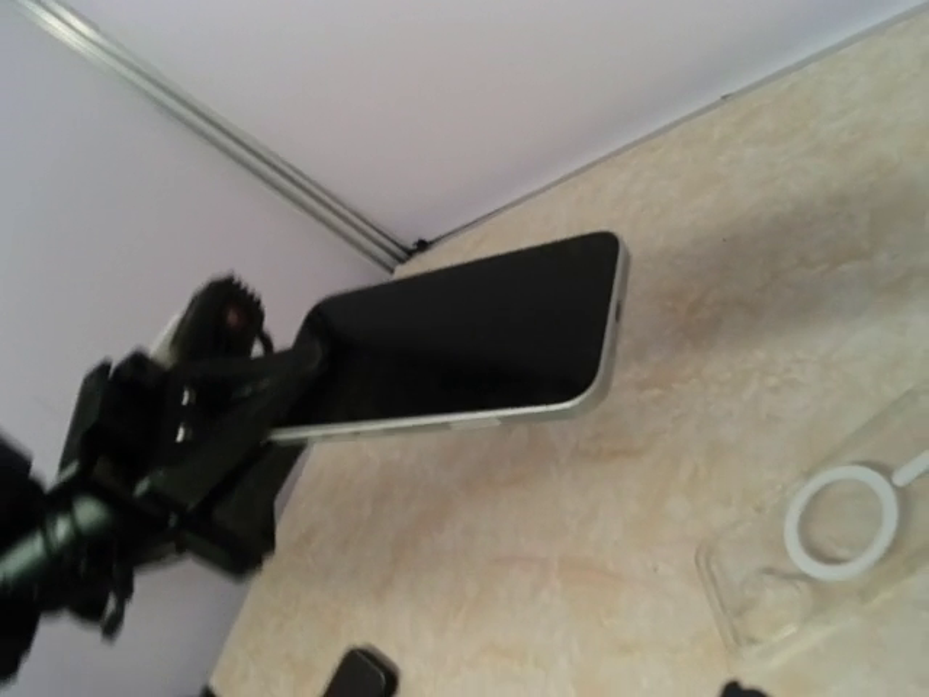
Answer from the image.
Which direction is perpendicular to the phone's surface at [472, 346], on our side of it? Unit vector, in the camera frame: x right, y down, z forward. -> x=-0.53, y=-0.59, z=-0.60
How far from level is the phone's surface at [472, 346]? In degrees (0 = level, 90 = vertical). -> 16°
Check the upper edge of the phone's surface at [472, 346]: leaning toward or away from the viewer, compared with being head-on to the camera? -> Away
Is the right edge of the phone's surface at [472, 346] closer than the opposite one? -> Yep
